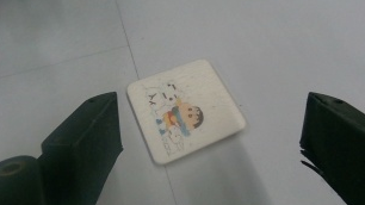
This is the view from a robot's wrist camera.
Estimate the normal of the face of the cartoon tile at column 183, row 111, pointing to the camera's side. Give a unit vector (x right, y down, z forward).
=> [-0.06, -0.50, -0.87]
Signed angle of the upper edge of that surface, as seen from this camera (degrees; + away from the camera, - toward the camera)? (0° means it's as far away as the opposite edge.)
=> 28
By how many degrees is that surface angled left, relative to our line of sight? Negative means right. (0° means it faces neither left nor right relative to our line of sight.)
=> 4
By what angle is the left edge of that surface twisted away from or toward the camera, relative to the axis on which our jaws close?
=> Away by 3 degrees.
